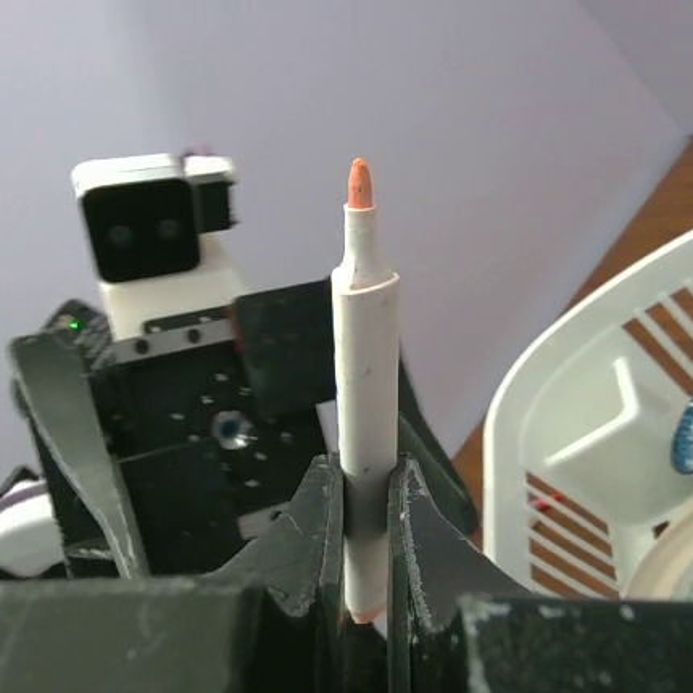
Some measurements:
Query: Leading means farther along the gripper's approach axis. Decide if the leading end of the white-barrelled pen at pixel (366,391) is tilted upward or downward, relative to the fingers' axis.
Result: Up
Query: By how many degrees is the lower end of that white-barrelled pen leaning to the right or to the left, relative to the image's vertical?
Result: 1° right
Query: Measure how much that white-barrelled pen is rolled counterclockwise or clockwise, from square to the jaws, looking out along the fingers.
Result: 1° CCW
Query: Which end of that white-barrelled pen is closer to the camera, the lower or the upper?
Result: Upper
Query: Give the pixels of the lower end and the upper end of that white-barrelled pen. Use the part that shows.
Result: (370,621) and (362,160)
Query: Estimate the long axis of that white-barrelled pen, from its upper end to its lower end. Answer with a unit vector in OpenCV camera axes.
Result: [0.03, 0.91, 0.41]
